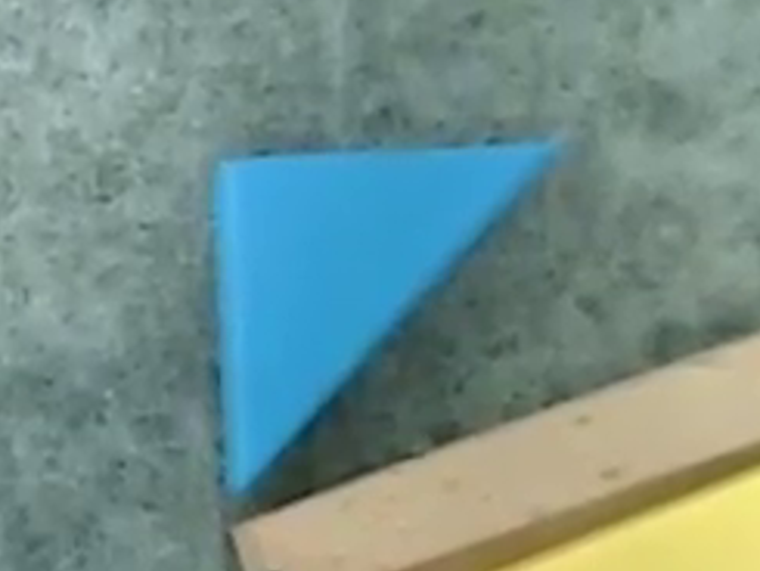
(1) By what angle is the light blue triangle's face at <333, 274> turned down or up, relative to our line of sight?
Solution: up by 8°
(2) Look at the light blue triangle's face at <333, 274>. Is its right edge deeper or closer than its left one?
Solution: deeper
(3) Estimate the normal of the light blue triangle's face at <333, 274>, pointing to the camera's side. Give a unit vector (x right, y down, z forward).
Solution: [0.18, -0.13, -0.98]
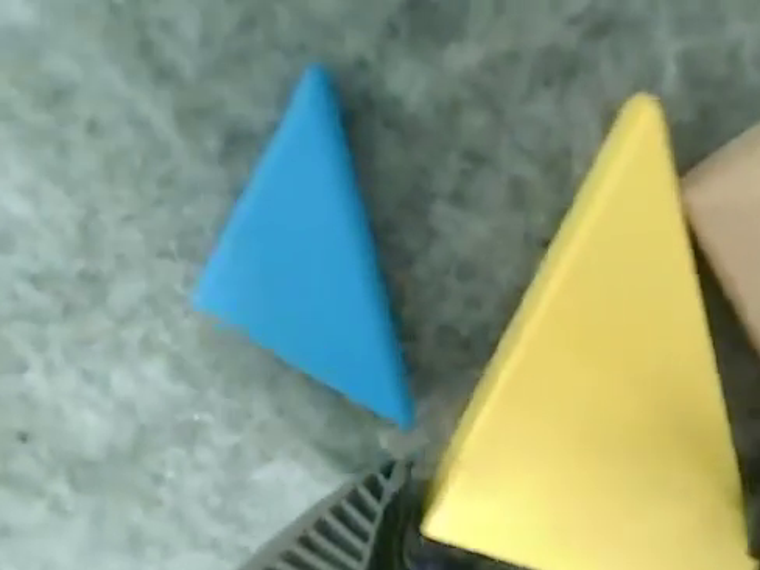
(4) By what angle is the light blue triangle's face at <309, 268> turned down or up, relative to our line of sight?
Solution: down by 15°
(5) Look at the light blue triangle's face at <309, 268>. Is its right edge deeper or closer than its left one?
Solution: closer
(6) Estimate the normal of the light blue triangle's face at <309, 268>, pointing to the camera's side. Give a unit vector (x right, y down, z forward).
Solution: [-0.15, 0.28, -0.95]
